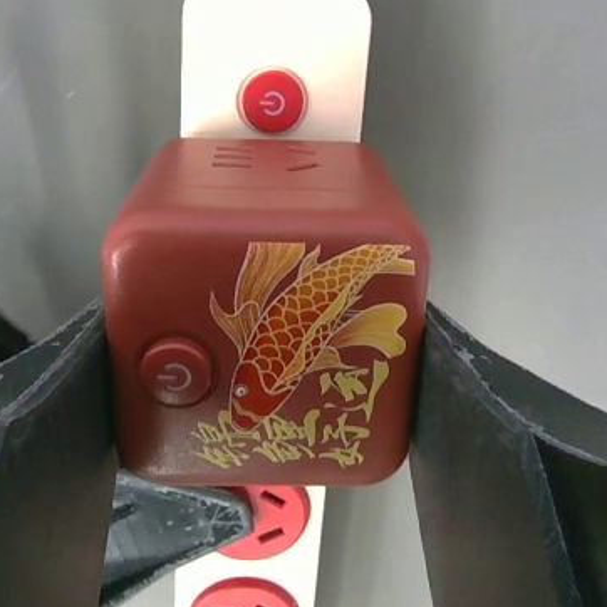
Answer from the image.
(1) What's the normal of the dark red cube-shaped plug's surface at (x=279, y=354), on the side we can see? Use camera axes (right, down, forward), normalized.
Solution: (0.02, 0.38, -0.92)
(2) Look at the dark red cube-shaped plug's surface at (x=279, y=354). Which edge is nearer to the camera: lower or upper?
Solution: The upper edge.
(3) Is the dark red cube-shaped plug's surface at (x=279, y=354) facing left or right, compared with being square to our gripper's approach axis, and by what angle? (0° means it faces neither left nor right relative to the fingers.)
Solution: 2° left.
